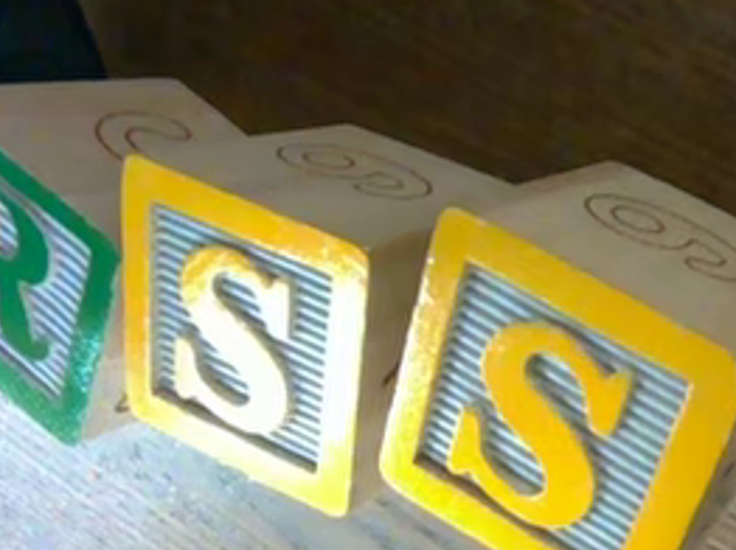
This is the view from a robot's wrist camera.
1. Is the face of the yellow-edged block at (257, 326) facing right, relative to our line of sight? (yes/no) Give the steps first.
Normal (right, down, forward): [-0.61, 0.28, -0.74]
Result: No
